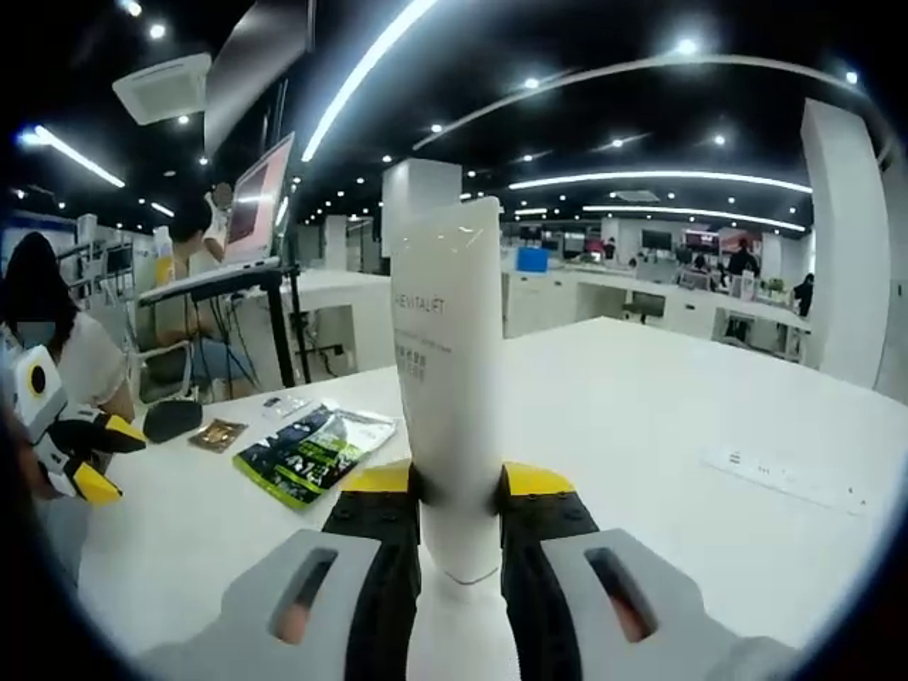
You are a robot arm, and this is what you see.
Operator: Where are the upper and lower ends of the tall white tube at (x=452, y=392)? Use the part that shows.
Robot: (x=443, y=198) and (x=464, y=584)
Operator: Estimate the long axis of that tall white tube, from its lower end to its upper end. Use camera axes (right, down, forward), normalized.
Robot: x=-0.05, y=-0.97, z=-0.23
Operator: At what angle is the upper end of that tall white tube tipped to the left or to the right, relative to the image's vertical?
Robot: left by 3 degrees
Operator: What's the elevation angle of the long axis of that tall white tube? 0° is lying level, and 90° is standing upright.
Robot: 86 degrees
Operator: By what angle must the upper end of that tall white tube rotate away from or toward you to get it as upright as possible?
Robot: turn it toward me by 3 degrees
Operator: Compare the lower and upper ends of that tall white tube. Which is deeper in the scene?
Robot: lower
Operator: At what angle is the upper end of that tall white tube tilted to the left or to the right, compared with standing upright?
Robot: left by 3 degrees
